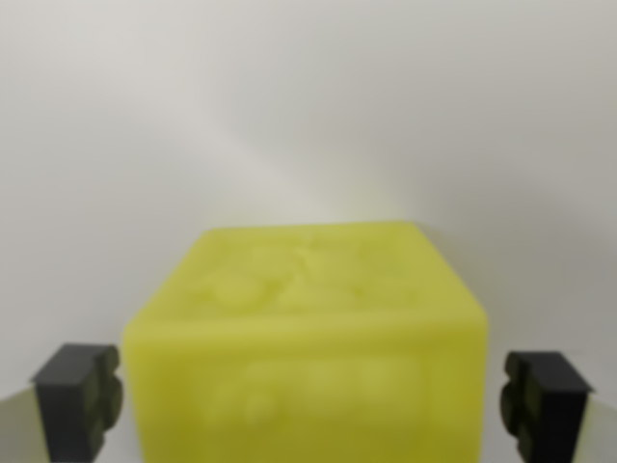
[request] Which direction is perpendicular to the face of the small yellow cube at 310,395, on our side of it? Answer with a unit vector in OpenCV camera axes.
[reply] [-0.01, 0.21, -0.98]
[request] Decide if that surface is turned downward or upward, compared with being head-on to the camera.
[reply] down
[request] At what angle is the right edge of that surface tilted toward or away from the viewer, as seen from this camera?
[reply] 0 deg
